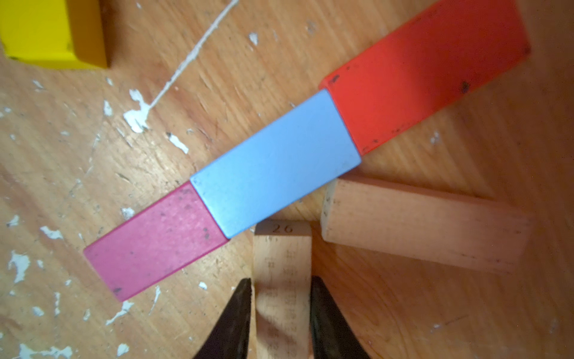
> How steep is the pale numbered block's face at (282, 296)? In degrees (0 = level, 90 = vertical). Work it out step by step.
Normal (right, down, forward): (0.01, 0.19, -0.98)
Up: (-0.03, 0.23, -0.97)
Result: 3 degrees
